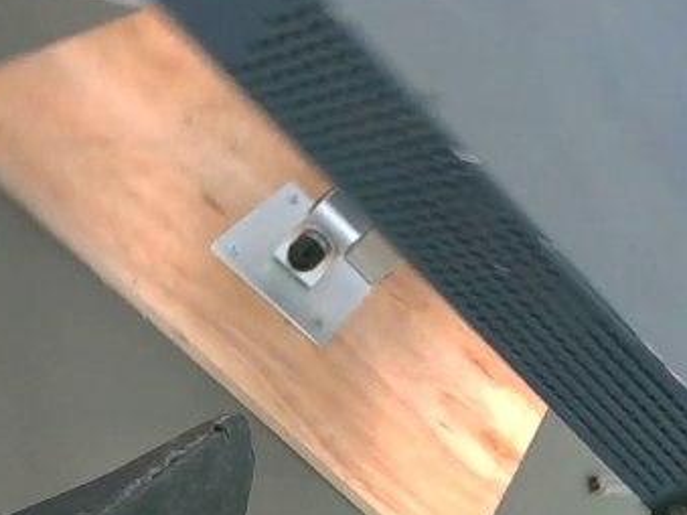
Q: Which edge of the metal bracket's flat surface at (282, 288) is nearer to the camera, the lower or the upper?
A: lower
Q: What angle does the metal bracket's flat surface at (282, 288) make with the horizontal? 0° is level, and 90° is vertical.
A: 2 degrees
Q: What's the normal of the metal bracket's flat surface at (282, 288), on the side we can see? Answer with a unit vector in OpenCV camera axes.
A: x=0.46, y=-0.53, z=-0.71
